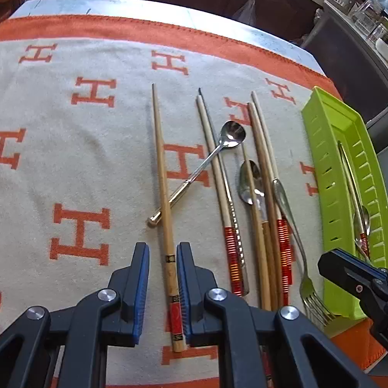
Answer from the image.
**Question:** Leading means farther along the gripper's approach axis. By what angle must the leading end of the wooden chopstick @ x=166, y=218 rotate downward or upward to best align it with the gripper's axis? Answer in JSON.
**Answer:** {"turn": "down", "degrees": 51}

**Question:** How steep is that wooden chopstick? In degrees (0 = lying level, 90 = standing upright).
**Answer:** 0°.

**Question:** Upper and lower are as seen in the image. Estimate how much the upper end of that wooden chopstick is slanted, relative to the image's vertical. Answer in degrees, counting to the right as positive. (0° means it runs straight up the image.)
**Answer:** -5

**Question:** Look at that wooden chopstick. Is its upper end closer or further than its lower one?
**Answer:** Further.

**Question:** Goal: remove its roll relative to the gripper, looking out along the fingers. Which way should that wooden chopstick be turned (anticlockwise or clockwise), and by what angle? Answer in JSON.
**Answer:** {"turn": "clockwise", "degrees": 6}

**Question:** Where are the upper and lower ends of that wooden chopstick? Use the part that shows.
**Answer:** x=154, y=83 and x=178, y=352

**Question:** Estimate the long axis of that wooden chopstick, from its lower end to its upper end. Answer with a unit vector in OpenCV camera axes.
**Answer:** (-0.13, -0.93, 0.35)

